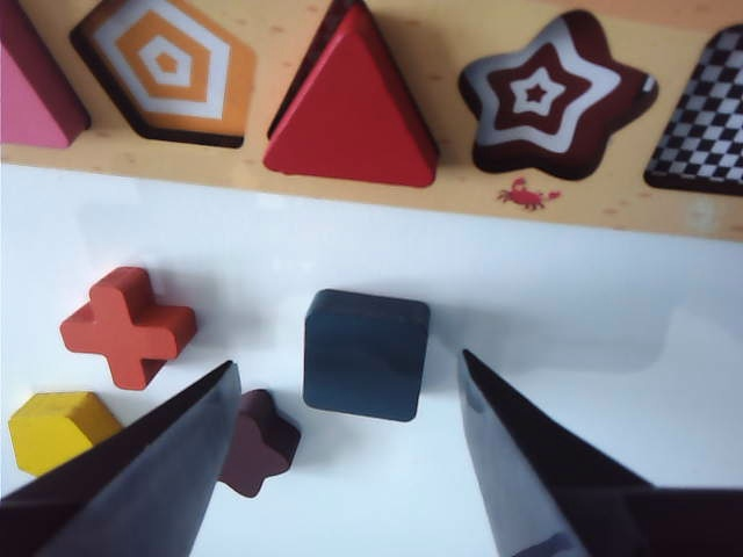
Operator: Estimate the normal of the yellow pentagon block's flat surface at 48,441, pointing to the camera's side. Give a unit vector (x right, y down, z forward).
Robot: x=-0.09, y=0.45, z=-0.89
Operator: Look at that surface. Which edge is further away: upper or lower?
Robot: lower
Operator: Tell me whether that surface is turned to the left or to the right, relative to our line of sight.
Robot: left
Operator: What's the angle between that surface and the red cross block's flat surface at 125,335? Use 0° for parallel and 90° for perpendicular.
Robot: 1°
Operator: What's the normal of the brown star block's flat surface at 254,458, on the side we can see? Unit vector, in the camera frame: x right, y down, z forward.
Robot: x=-0.09, y=0.43, z=-0.90
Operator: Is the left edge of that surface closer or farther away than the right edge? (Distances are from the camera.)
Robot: farther away
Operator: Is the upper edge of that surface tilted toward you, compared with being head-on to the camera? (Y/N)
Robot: Y
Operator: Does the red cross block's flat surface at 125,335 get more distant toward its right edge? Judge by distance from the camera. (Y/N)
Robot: N
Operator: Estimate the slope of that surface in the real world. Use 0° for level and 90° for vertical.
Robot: 2°
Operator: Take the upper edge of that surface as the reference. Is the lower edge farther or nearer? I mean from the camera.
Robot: farther
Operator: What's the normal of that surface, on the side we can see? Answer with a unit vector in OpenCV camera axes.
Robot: x=-0.12, y=0.44, z=-0.89
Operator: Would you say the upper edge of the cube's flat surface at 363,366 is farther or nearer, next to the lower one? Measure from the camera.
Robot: nearer
